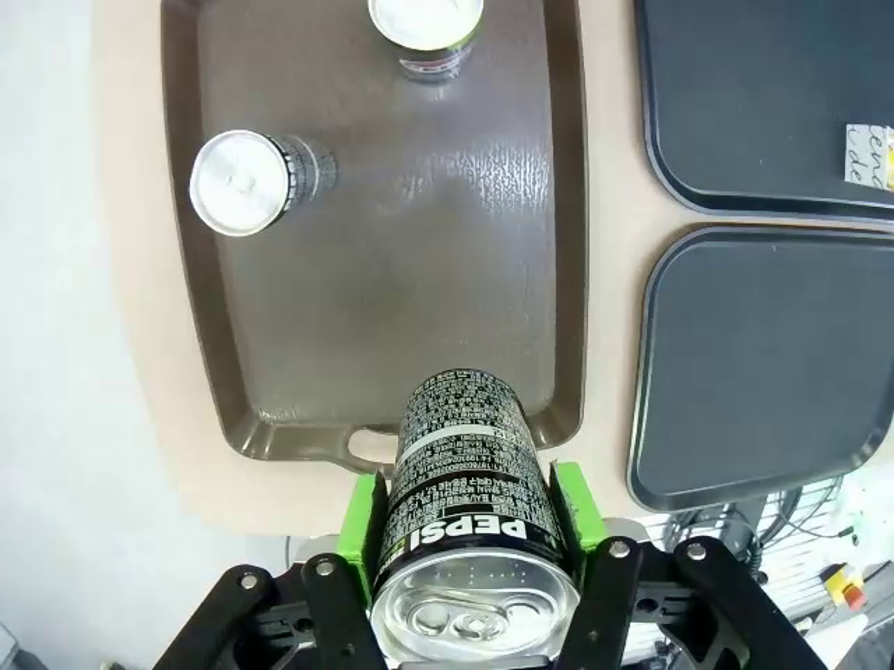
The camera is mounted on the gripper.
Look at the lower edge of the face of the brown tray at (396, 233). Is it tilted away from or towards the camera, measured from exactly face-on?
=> away
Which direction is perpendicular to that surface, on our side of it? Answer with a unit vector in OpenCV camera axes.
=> [0.00, 0.35, -0.94]
